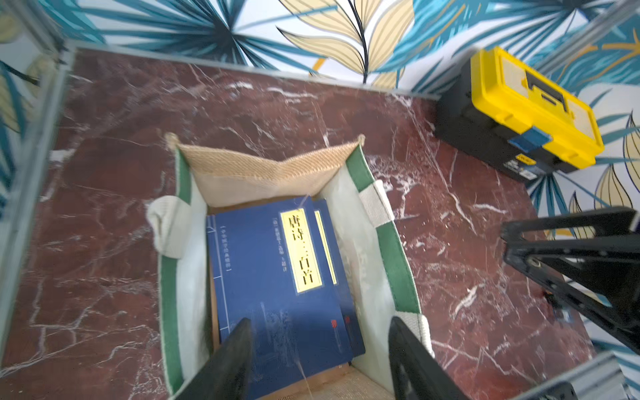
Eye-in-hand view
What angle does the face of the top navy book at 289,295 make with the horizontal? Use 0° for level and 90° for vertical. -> 7°
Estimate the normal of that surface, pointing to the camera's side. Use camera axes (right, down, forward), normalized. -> (0.20, -0.30, -0.93)
